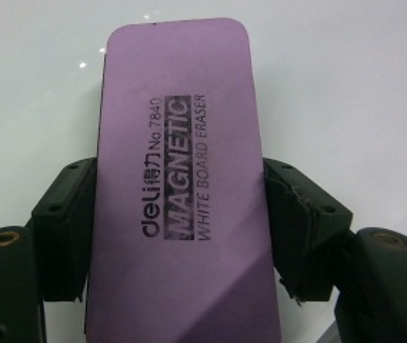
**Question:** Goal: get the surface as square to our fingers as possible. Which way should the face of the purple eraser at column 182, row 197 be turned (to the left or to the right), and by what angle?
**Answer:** turn it right by 6 degrees

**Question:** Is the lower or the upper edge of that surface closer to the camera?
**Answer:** lower

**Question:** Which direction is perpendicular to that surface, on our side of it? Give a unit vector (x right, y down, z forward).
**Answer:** x=0.09, y=-0.29, z=-0.95

